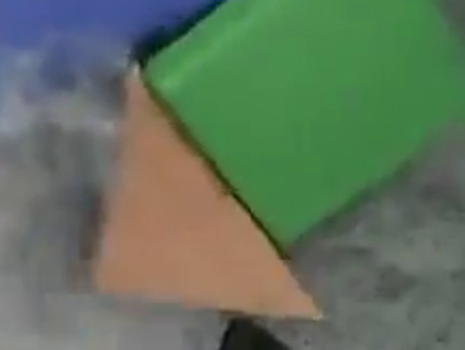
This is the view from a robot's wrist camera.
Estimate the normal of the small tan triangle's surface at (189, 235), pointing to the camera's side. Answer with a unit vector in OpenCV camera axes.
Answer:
x=0.23, y=0.30, z=-0.92
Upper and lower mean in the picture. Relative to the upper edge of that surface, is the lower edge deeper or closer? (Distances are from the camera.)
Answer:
deeper
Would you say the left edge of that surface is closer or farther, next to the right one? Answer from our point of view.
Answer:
closer
